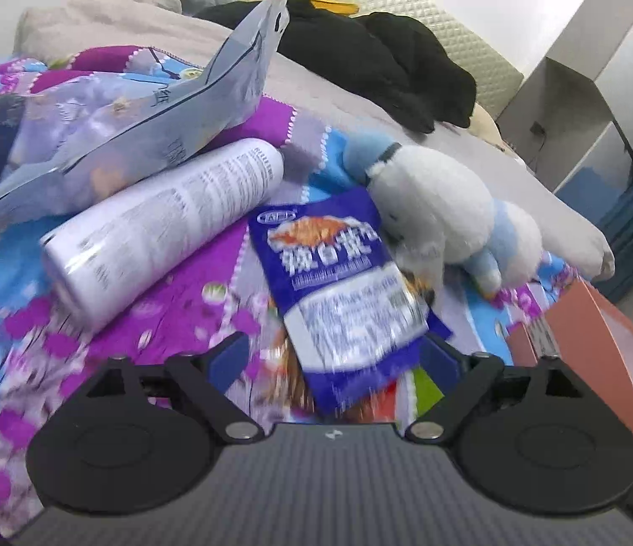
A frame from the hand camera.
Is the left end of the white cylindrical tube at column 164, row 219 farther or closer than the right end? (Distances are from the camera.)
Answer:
Closer.
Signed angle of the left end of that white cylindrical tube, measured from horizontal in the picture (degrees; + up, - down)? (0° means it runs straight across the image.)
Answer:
-34
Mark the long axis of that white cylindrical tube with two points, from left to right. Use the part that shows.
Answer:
column 59, row 300 and column 280, row 151
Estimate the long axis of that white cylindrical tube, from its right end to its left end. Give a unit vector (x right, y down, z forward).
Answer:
[-0.38, 0.56, -0.74]
